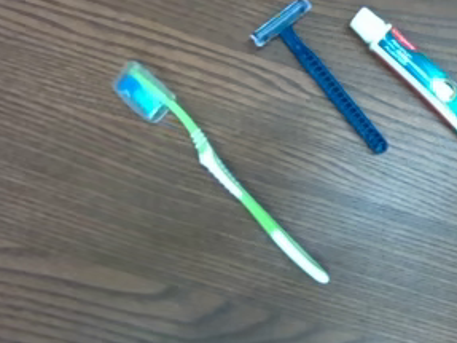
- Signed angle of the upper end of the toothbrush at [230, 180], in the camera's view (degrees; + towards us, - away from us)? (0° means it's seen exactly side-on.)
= -6
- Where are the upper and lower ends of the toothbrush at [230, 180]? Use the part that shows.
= [126, 64] and [323, 285]
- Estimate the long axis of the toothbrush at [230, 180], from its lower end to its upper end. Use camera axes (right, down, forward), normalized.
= [-0.65, -0.75, 0.12]
